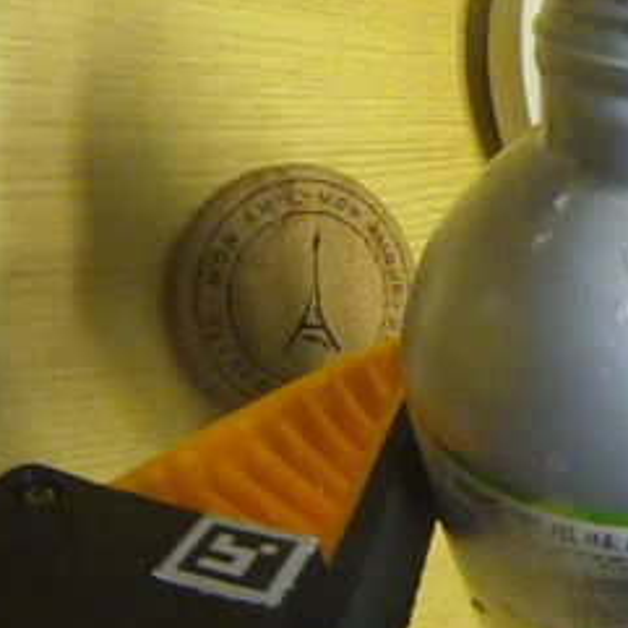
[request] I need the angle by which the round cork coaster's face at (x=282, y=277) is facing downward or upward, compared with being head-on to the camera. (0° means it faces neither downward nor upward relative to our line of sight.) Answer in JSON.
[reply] {"direction": "down", "degrees": 4}
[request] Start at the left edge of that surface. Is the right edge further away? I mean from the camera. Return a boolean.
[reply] true
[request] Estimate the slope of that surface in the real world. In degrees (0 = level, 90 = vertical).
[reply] 2°
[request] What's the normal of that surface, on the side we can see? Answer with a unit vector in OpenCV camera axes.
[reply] x=0.54, y=0.10, z=-0.83
